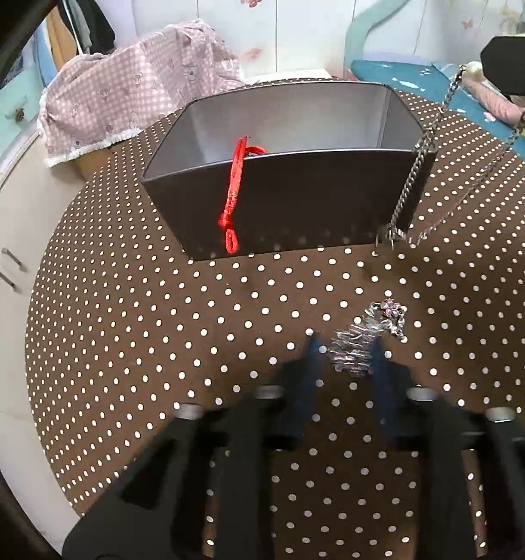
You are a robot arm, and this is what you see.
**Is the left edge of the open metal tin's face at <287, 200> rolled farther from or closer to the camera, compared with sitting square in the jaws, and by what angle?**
8° closer to the camera.

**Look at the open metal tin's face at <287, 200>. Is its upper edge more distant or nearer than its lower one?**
Nearer.

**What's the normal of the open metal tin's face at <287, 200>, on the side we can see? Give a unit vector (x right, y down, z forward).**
x=-0.01, y=0.87, z=-0.48

